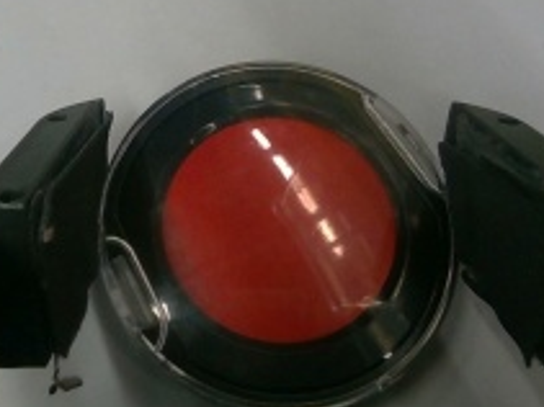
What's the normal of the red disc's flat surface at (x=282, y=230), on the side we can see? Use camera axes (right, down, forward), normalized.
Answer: (0.05, -0.34, -0.94)
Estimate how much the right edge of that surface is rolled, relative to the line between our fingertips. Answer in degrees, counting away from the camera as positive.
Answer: -3
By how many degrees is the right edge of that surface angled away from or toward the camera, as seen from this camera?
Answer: 4° away from the camera.
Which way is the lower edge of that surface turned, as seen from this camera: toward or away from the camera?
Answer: Toward the camera.
